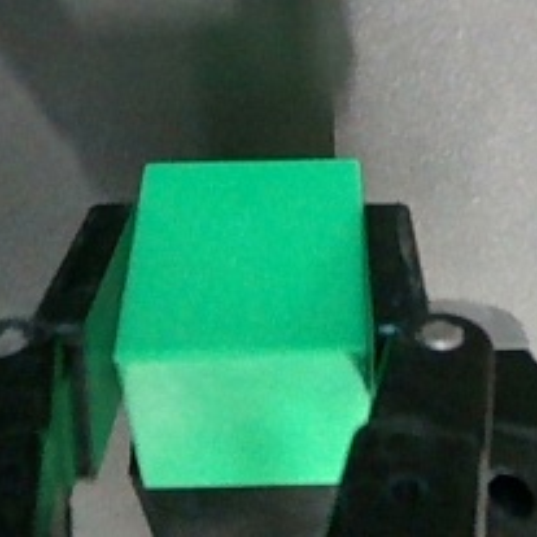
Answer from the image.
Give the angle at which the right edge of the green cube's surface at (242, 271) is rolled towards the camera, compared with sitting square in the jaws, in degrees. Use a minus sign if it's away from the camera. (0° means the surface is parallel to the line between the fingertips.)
-2
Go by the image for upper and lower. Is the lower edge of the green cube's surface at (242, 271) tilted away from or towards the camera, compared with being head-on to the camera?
towards the camera
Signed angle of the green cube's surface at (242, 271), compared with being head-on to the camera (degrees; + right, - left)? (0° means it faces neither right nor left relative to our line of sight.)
-2
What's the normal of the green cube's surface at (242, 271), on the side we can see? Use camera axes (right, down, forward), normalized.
x=-0.01, y=-0.61, z=-0.80
